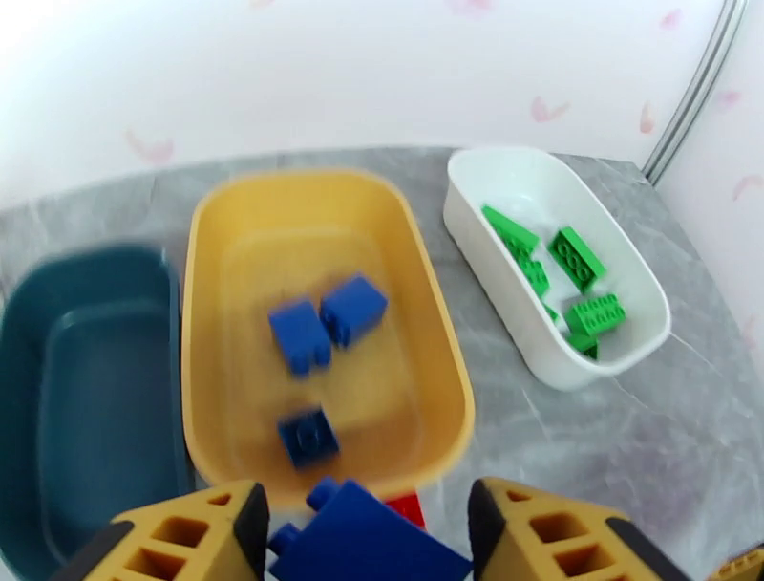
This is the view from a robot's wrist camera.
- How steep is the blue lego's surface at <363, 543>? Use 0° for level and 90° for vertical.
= 13 degrees.
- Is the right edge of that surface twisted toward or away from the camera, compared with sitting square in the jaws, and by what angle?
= Away by 1 degree.
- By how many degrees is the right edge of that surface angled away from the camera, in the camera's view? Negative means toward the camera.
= 0
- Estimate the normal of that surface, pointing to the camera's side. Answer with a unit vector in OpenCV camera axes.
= (0.05, -0.41, -0.91)
